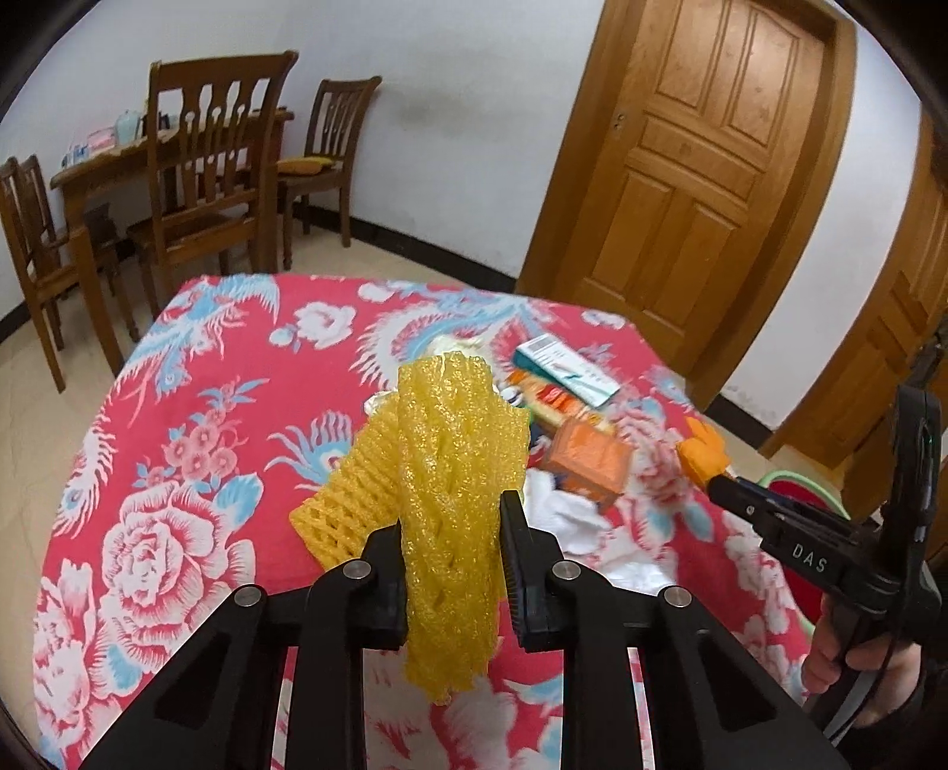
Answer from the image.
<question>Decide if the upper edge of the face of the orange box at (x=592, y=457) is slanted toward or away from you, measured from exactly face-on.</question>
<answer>Away from me.</answer>
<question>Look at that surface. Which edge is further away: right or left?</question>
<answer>The right edge.</answer>
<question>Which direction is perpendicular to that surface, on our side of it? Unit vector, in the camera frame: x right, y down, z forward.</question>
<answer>(0.23, -0.72, -0.66)</answer>
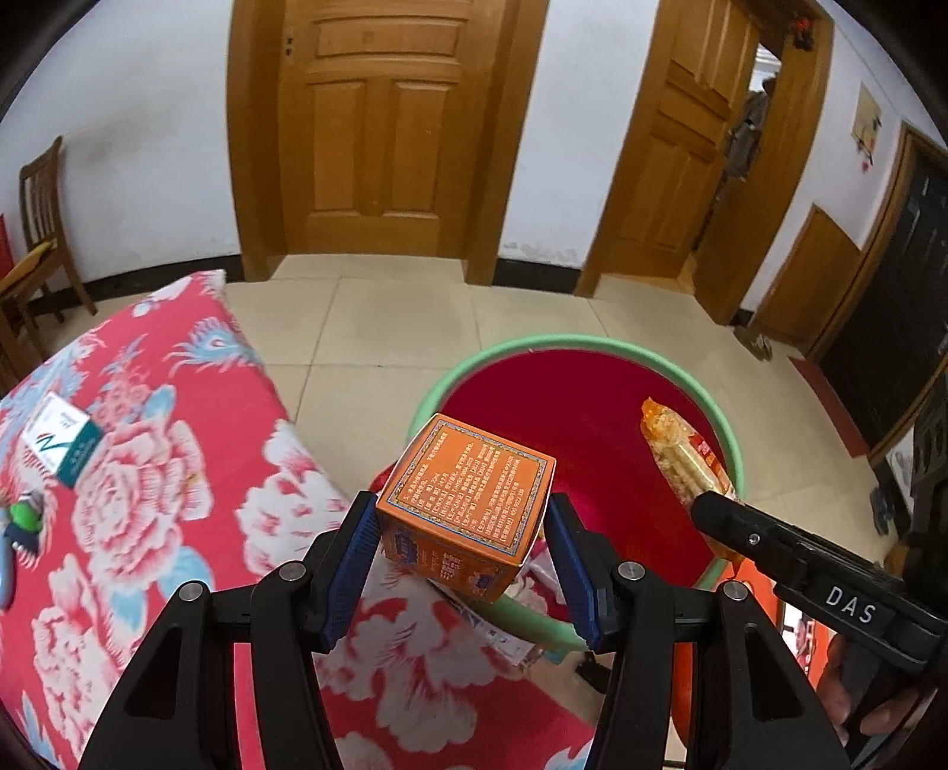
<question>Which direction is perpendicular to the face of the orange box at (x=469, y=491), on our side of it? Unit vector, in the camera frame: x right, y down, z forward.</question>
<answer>(0.13, -0.70, -0.70)</answer>
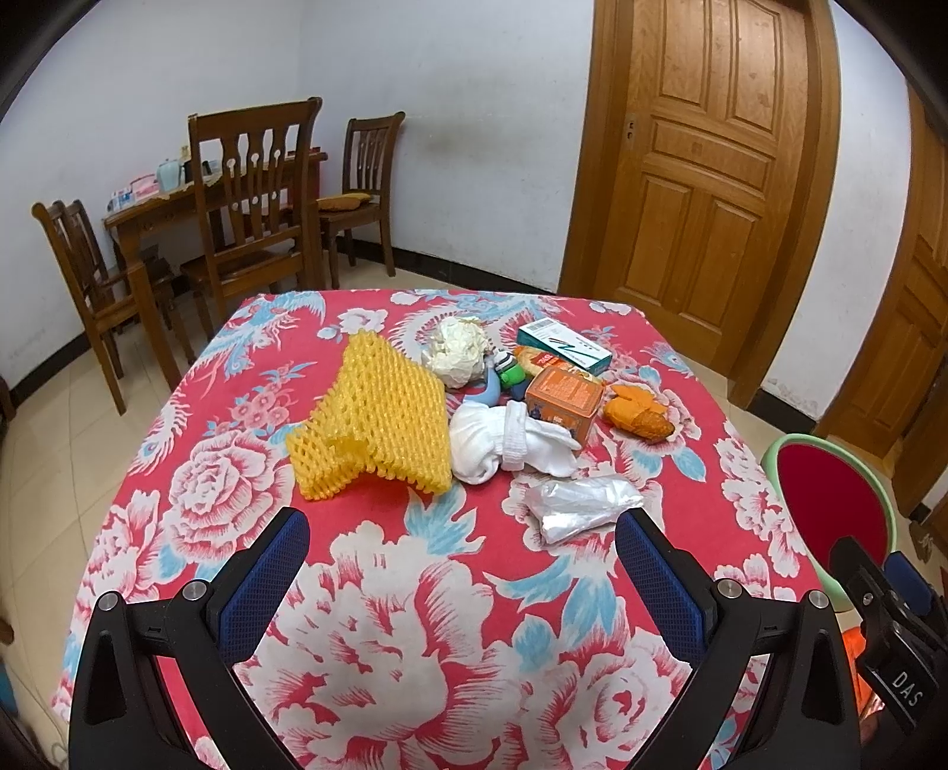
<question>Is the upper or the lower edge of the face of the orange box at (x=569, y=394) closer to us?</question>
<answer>The lower edge.</answer>
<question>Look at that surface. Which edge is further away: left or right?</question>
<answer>The right edge.</answer>
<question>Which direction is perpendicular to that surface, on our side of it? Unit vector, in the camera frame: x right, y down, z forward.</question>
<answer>(0.08, -0.79, -0.61)</answer>
